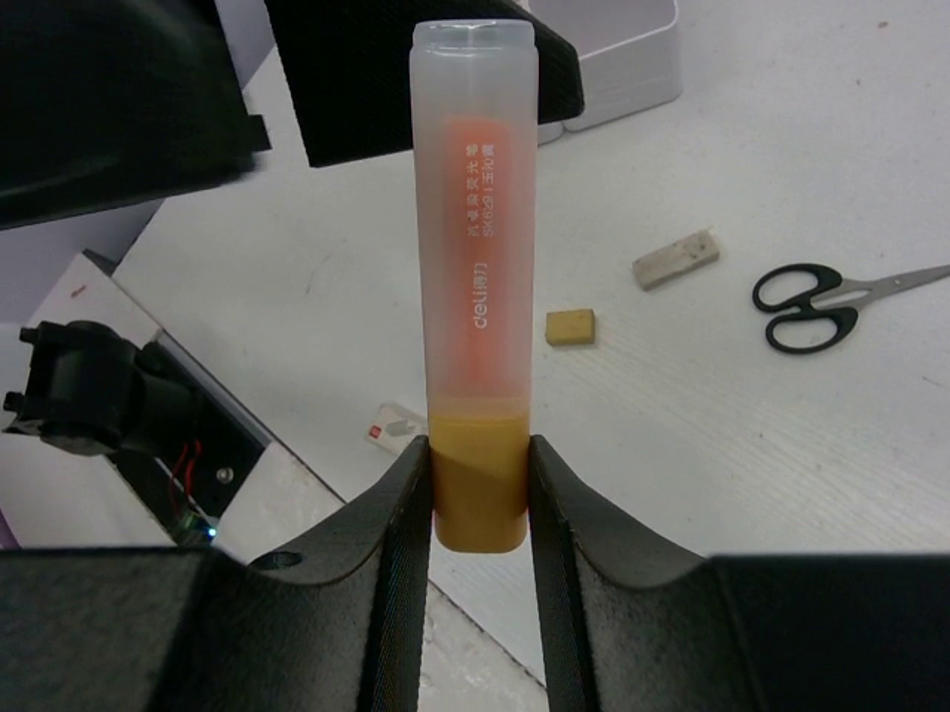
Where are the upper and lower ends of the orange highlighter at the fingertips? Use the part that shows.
470,20 and 485,552
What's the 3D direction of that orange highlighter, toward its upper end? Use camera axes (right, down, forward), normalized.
[-0.03, -0.93, -0.36]
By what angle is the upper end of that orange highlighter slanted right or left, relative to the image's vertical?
2° left
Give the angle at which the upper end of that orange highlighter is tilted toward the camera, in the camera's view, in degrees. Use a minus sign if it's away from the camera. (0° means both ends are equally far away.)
19
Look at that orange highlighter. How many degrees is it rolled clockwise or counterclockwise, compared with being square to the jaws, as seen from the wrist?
1° counterclockwise
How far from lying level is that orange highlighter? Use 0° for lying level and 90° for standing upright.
38°
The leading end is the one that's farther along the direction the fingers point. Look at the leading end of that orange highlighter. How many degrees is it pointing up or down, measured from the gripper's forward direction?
62° up
